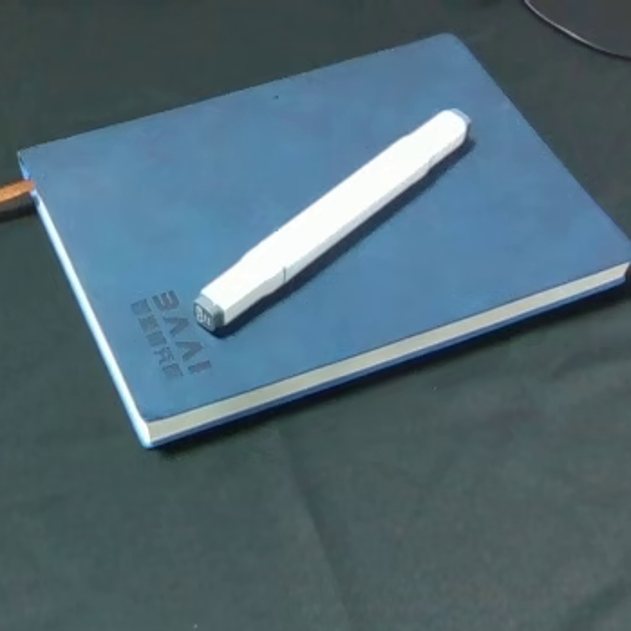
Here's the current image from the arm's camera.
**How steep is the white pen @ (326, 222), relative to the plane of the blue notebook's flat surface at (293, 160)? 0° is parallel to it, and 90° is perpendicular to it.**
0 degrees

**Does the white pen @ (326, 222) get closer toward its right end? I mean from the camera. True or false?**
false

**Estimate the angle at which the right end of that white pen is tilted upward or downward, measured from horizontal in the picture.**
38 degrees up

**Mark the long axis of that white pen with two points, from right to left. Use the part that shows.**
(465, 115) and (197, 321)

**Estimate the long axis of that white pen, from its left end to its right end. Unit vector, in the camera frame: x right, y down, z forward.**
x=0.65, y=-0.53, z=0.54

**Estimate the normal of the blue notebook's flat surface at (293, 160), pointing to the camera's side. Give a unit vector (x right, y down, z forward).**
x=0.09, y=-0.65, z=-0.76

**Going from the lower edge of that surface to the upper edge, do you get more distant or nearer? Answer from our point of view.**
more distant

